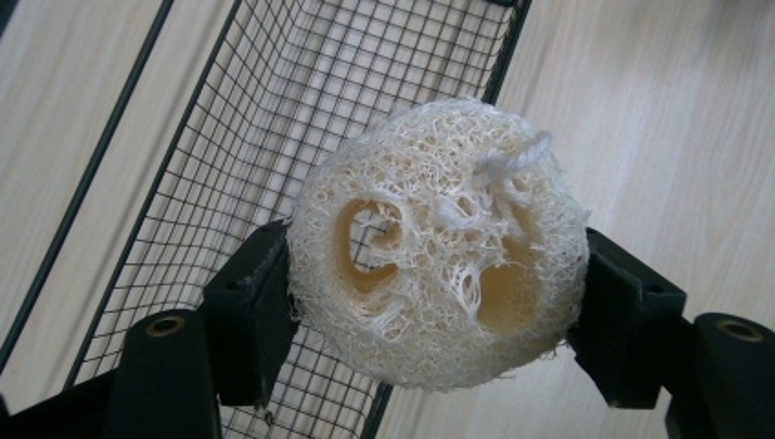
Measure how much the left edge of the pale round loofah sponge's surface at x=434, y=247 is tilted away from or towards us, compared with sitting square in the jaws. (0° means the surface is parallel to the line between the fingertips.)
1° towards us
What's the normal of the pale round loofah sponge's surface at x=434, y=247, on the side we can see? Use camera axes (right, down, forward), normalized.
(0.03, 0.05, -1.00)
